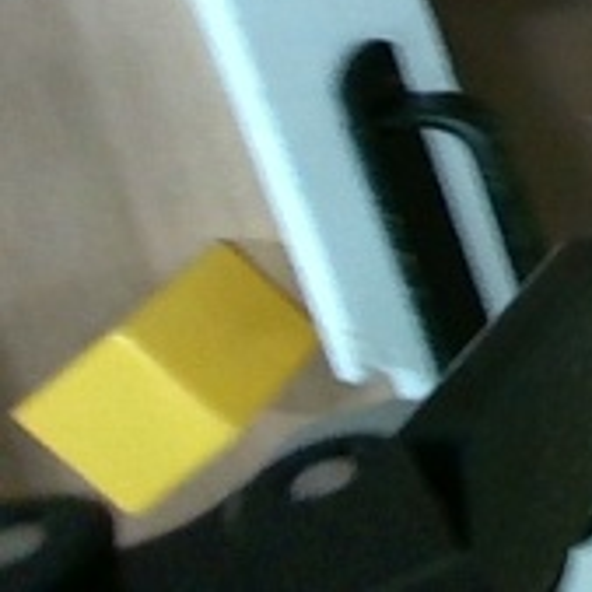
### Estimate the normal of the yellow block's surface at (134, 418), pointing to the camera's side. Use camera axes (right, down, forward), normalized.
[-0.41, 0.47, -0.78]

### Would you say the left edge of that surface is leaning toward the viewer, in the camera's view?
No

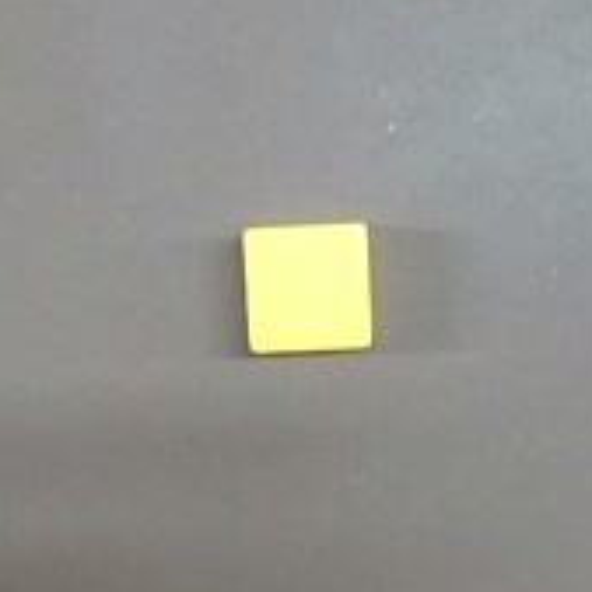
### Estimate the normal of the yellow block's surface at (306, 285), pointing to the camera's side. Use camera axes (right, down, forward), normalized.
[-0.07, -0.02, -1.00]

